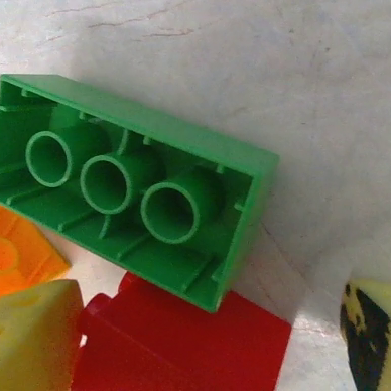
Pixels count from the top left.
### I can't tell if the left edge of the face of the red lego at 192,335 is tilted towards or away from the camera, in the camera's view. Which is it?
towards the camera

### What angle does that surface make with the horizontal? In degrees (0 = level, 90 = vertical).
84°

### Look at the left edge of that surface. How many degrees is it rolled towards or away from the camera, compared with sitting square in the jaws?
21° towards the camera

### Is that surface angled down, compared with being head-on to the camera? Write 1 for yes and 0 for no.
0

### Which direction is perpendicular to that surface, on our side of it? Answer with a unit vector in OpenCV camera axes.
x=0.34, y=-0.80, z=-0.50

